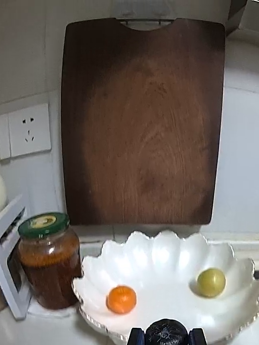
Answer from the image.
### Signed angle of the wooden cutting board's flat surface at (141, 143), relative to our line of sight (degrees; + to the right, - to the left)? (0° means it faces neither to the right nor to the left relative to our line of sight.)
-1

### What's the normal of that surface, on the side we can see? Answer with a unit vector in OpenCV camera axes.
[-0.06, 0.18, -0.98]

